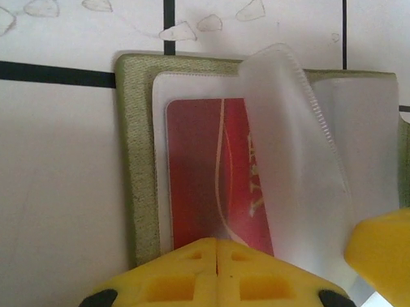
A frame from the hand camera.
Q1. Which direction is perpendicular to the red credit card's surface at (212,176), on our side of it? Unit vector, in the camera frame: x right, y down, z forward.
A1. x=0.59, y=0.03, z=-0.81

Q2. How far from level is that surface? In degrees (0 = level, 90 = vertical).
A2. 2°

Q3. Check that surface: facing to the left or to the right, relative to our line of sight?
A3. right

